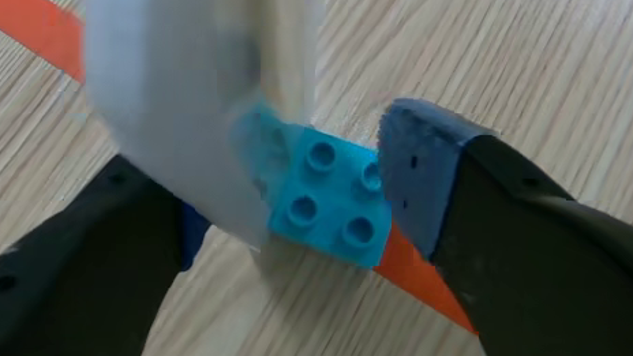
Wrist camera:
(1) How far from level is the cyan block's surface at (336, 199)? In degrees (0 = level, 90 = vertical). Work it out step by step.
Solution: Normal (right, down, forward): [0.05, -0.14, -0.99]
Up: [-0.05, -0.21, -0.98]
Result: 7°.
